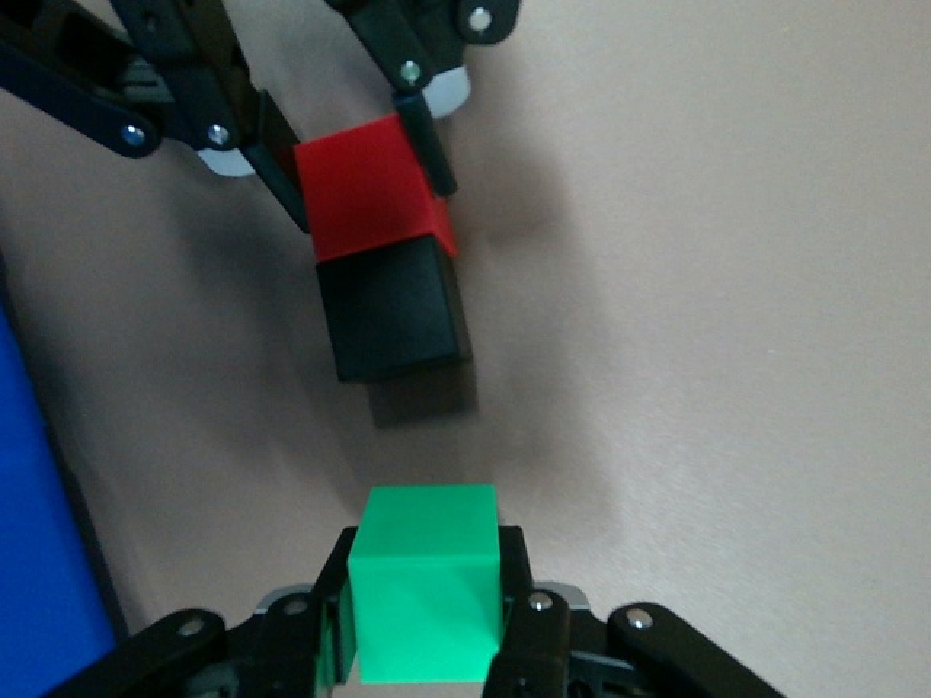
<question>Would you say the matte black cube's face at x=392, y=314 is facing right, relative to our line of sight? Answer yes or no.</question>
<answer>no</answer>
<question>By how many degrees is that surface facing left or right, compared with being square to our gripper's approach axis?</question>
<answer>left by 8 degrees</answer>
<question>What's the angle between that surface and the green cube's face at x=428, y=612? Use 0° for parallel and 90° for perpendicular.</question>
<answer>11 degrees</answer>
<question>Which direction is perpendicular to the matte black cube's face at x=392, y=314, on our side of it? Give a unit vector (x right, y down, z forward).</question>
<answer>[-0.13, -0.03, -0.99]</answer>
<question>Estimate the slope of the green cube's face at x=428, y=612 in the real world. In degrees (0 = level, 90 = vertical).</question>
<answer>10 degrees</answer>
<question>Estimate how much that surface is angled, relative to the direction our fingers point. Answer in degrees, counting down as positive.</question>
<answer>2</answer>
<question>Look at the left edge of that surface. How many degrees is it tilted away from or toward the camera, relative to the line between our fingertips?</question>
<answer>away by 3 degrees</answer>
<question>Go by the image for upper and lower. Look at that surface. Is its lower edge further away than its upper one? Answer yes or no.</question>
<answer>yes</answer>
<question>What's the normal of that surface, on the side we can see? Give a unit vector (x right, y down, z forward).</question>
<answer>[-0.04, 0.14, -0.99]</answer>
